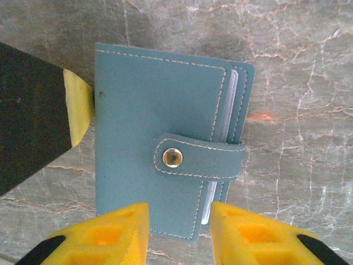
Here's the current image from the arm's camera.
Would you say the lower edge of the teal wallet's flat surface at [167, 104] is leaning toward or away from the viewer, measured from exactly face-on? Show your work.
Normal (right, down, forward): (-0.15, 0.29, -0.94)
Result: away

